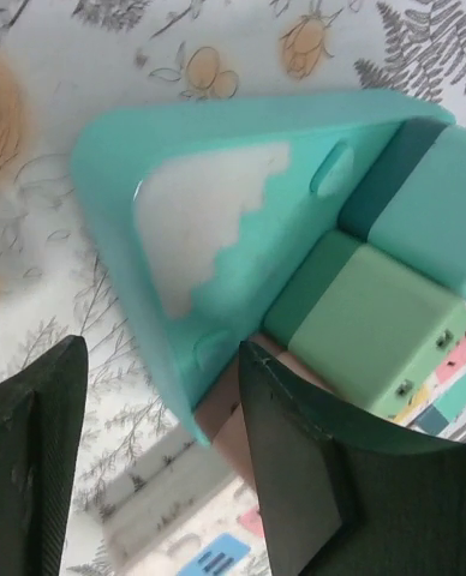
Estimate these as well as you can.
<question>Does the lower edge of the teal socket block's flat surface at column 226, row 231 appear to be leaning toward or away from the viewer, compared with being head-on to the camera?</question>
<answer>Away</answer>
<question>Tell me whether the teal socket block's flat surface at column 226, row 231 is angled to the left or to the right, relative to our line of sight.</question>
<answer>Right</answer>
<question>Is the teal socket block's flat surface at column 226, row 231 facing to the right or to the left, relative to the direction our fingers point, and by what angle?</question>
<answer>32° right</answer>
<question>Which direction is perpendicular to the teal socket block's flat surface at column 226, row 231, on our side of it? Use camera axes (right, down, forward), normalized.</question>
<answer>(0.61, 0.49, -0.62)</answer>
